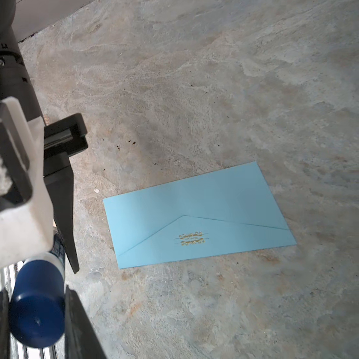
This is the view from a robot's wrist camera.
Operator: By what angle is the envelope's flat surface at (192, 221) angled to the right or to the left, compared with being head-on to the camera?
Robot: 12° to the right.
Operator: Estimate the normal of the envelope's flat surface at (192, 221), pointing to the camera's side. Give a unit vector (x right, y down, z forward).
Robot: x=0.16, y=-0.28, z=-0.95
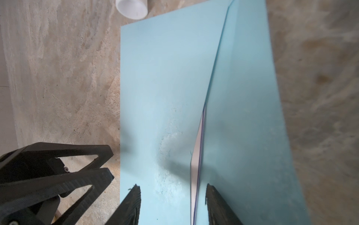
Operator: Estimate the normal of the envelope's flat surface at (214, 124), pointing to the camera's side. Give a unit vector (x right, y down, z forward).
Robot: x=-0.45, y=0.06, z=-0.89
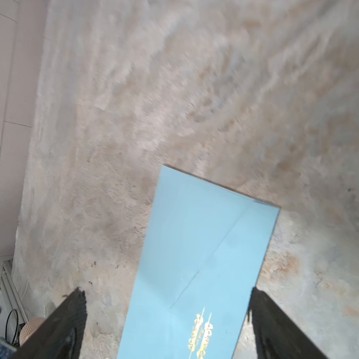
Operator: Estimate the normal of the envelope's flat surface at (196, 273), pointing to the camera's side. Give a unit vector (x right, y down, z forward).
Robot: x=-0.63, y=-0.06, z=-0.77
